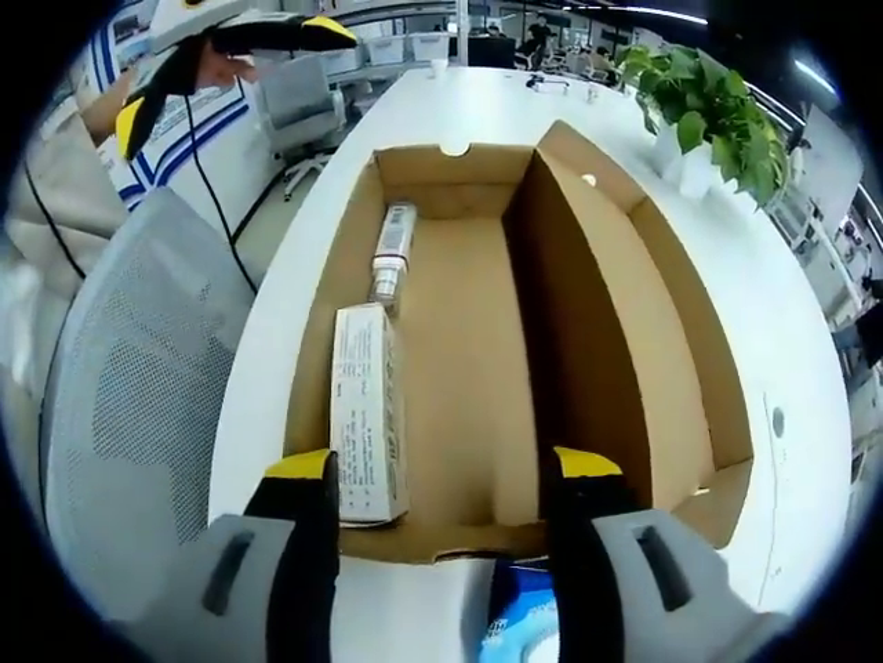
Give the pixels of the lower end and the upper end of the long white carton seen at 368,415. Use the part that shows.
376,525 and 367,304

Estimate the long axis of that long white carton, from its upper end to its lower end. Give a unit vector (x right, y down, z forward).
x=0.11, y=0.87, z=-0.47

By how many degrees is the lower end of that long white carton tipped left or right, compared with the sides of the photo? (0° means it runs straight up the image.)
Right by 2 degrees.

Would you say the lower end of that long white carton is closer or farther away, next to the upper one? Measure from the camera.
Closer.

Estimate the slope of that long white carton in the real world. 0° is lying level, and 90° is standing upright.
2 degrees.

